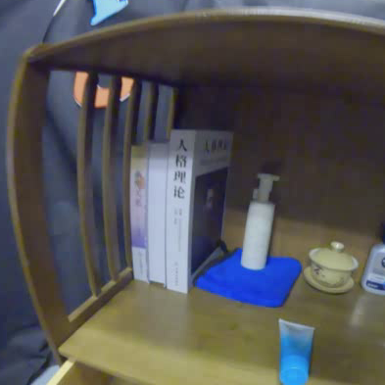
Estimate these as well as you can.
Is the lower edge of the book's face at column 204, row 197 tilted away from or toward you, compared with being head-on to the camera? Away.
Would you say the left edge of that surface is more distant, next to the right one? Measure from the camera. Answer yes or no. No.
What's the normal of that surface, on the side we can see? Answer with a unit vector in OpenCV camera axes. (0.91, 0.12, -0.39)
